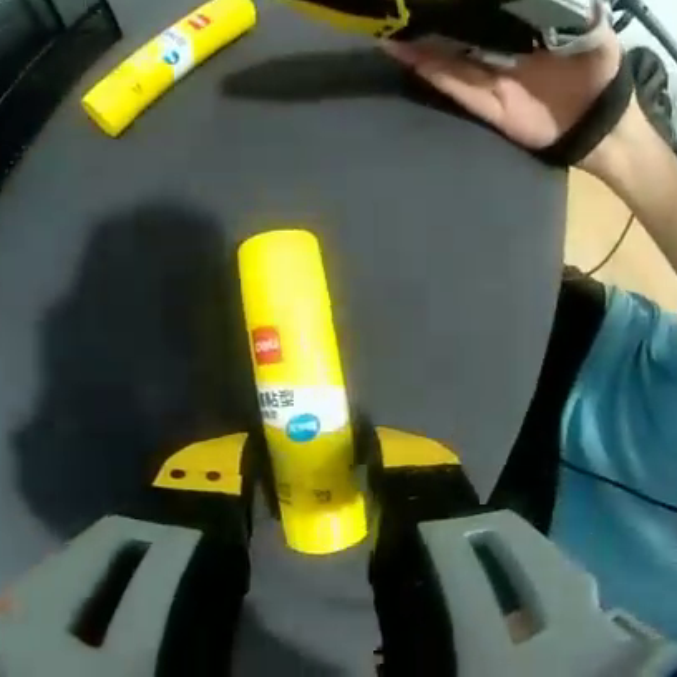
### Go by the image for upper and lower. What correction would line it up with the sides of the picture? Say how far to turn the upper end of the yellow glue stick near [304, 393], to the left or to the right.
Turn it 10° right.

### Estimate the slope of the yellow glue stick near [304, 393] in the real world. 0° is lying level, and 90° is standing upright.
2°.

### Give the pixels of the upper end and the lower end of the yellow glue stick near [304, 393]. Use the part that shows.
[277, 229] and [333, 553]

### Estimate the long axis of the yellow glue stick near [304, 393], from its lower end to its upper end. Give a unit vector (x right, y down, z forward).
(-0.18, -0.98, 0.03)

